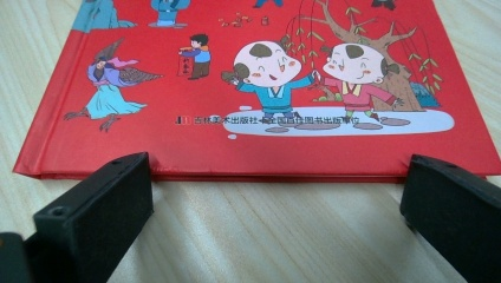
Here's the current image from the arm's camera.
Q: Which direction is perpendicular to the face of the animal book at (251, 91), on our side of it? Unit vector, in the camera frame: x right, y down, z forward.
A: x=-0.01, y=-0.43, z=-0.90
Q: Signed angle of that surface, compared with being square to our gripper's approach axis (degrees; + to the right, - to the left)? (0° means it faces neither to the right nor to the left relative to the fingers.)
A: -2
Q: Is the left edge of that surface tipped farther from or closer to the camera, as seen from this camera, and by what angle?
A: farther by 1°
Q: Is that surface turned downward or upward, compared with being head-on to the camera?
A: up
